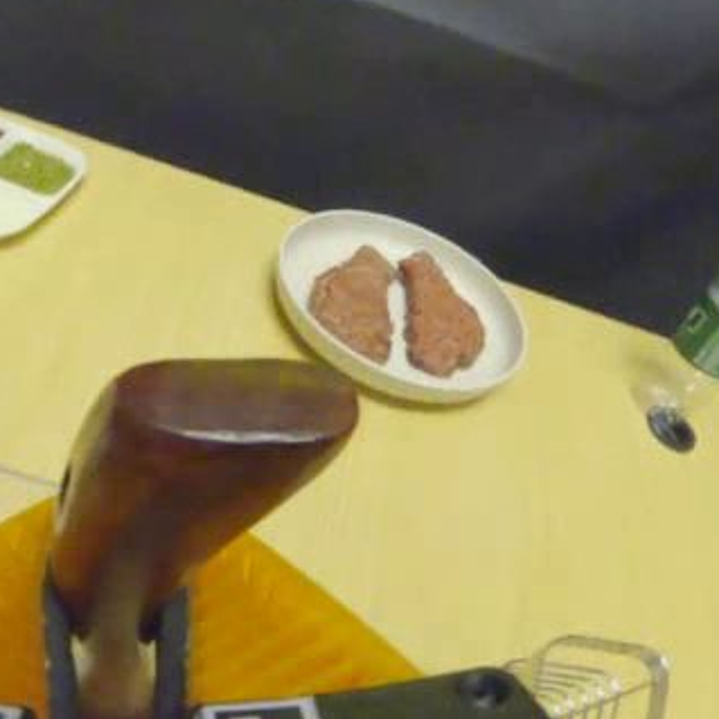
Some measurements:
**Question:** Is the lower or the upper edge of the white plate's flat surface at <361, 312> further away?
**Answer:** the upper edge

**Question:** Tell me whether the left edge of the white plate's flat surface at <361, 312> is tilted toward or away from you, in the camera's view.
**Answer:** toward me

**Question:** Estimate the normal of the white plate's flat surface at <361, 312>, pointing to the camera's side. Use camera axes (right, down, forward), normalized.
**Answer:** (0.36, -0.66, -0.66)

